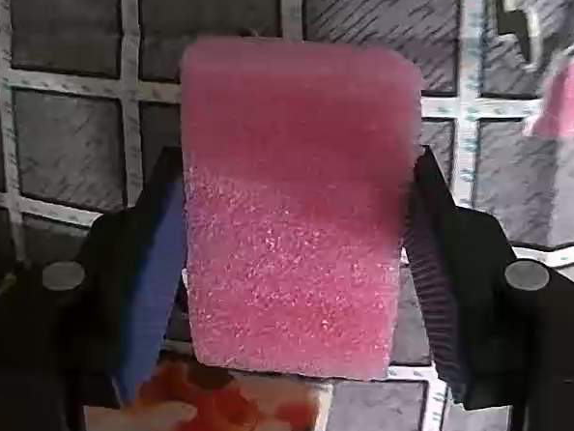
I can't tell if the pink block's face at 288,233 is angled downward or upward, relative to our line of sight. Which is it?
downward
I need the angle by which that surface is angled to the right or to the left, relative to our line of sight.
7° to the left
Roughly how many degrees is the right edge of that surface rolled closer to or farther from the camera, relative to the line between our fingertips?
5° closer to the camera
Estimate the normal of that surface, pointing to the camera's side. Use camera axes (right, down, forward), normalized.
x=-0.10, y=0.46, z=-0.88
